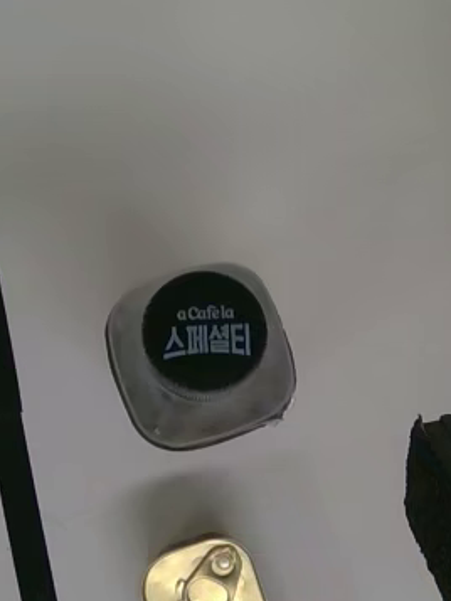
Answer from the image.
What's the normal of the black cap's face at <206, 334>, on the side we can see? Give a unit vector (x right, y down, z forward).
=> x=0.05, y=-0.22, z=-0.97
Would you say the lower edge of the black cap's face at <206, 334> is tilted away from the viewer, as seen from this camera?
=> nope
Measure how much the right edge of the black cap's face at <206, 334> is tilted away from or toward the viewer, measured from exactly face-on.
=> 1 deg away
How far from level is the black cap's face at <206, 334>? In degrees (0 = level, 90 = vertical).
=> 1 deg
